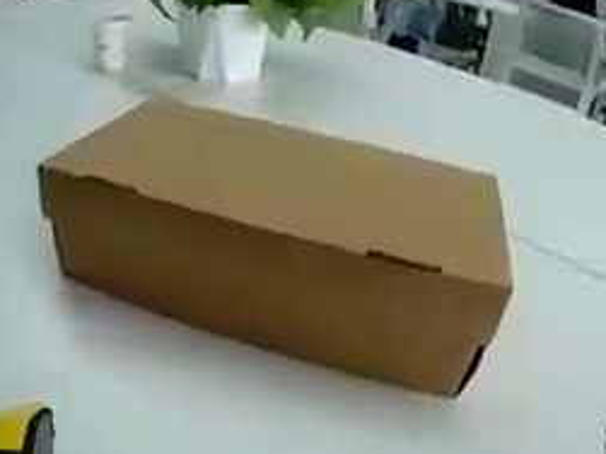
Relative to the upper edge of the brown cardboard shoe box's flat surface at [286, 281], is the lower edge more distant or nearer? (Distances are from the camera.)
more distant
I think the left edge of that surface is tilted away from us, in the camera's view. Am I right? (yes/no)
yes
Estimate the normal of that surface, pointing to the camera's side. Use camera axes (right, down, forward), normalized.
x=-0.28, y=0.52, z=-0.81
